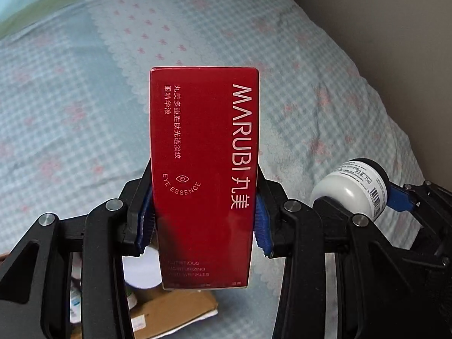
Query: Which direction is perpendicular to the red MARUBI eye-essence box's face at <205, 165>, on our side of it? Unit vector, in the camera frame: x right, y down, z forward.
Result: x=0.14, y=0.31, z=-0.94
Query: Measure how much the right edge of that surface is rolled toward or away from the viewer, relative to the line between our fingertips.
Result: away by 2°
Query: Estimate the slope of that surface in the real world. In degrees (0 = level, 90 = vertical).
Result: 26°
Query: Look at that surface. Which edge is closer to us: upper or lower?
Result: upper
